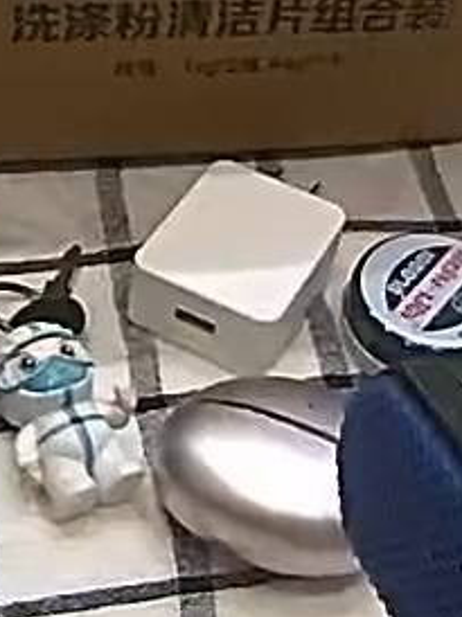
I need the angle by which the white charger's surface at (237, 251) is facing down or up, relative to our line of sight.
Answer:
46 deg up
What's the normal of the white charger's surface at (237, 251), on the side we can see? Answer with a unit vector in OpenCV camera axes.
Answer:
(0.14, -0.68, -0.72)
